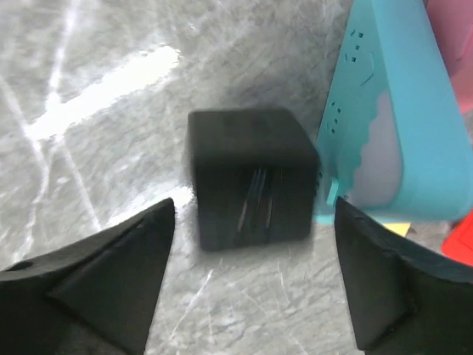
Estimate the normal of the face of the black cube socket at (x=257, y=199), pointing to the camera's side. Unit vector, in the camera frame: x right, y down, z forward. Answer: (0.03, 0.45, -0.89)
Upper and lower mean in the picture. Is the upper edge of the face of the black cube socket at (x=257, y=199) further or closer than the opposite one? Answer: Closer
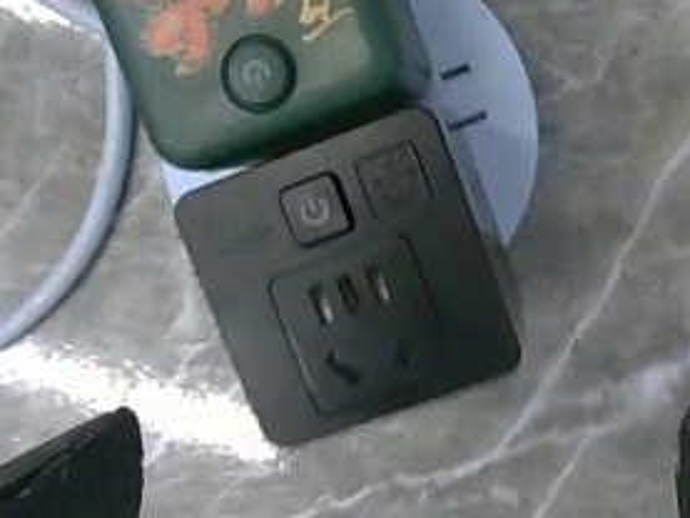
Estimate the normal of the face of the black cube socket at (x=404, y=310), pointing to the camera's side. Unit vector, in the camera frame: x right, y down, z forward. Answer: (-0.19, 0.13, -0.97)
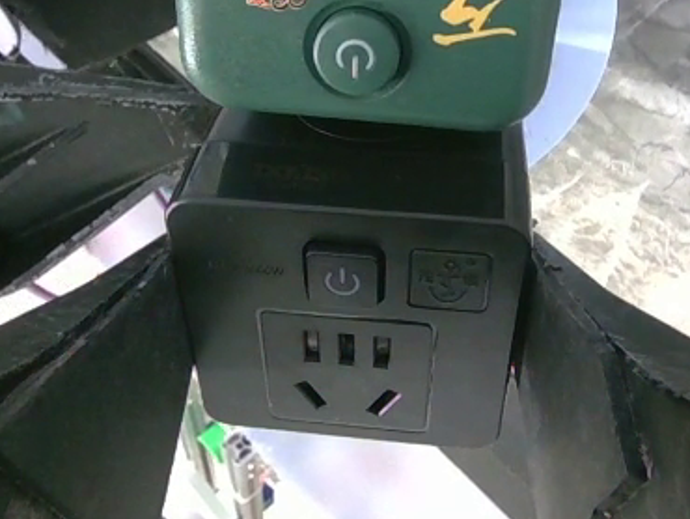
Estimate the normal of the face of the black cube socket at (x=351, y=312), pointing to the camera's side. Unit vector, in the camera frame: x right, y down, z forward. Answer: (-0.13, 0.61, -0.78)
